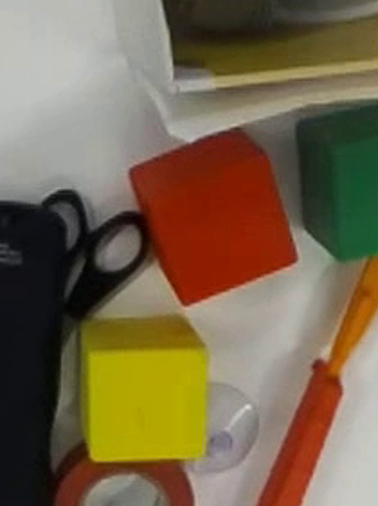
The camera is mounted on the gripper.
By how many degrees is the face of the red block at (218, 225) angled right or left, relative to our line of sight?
12° right.
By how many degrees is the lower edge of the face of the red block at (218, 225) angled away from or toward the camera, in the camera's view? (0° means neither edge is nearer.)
15° away.
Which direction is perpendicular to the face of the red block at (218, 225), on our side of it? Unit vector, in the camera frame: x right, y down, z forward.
(0.18, 0.28, -0.94)
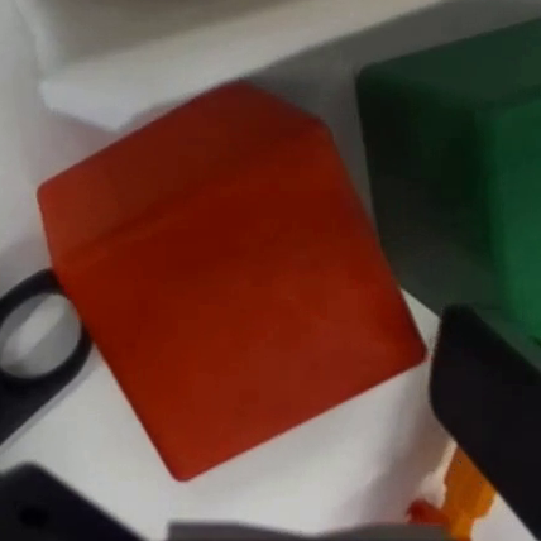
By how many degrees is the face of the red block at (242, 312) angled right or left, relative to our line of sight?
16° right.
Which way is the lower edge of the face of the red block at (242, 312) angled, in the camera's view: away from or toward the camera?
Away.
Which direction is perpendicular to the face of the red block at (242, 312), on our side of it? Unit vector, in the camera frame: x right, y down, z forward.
(0.28, 0.32, -0.91)
